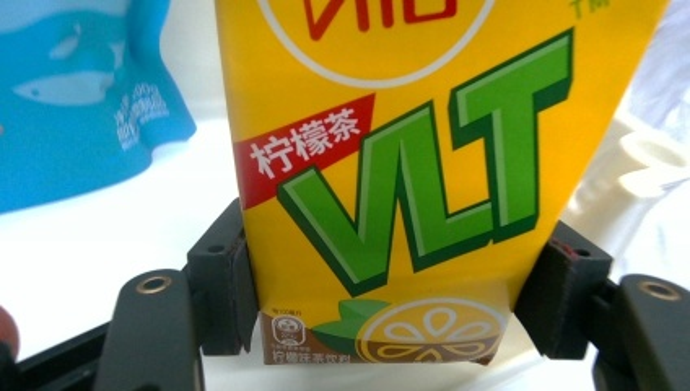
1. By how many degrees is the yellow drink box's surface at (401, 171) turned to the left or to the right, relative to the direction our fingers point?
2 deg to the left
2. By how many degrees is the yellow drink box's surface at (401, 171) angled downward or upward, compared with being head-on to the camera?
29 deg downward
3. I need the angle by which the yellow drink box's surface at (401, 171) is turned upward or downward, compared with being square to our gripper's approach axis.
15 deg downward
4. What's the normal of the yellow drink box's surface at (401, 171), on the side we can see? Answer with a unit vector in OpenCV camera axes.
[-0.03, 0.54, -0.84]
